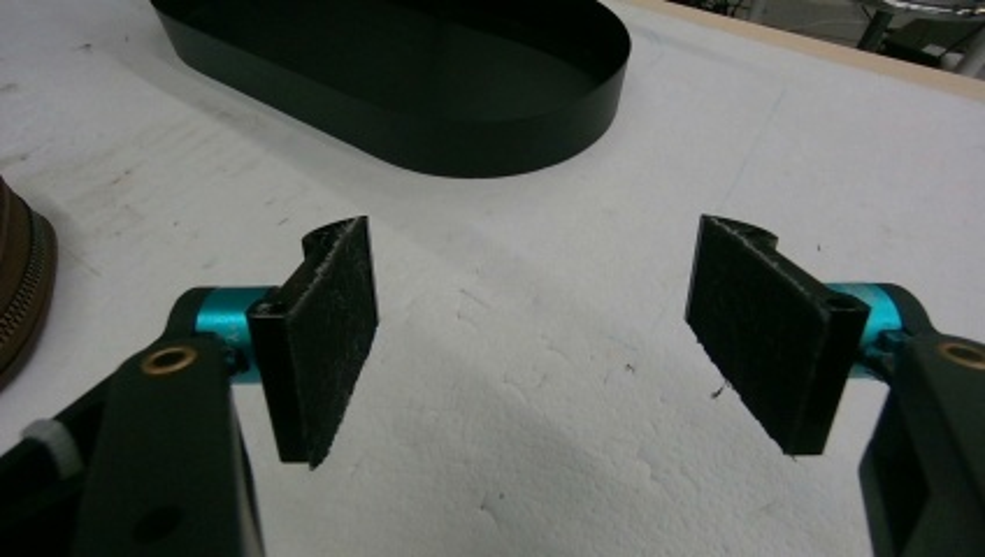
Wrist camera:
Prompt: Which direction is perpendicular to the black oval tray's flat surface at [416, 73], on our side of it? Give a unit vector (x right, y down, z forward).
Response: (0.00, -0.64, -0.77)

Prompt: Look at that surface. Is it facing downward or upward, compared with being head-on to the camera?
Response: upward

